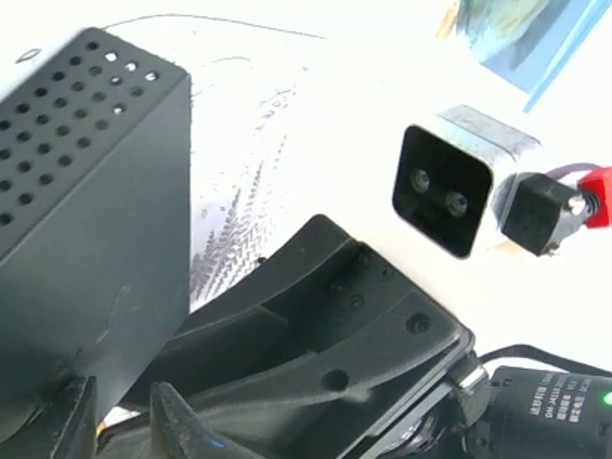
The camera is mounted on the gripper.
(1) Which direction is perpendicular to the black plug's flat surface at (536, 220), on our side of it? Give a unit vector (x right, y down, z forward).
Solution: x=-0.68, y=0.46, z=-0.57
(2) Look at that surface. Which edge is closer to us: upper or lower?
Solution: upper
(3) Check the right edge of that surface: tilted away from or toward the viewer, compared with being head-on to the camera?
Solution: toward
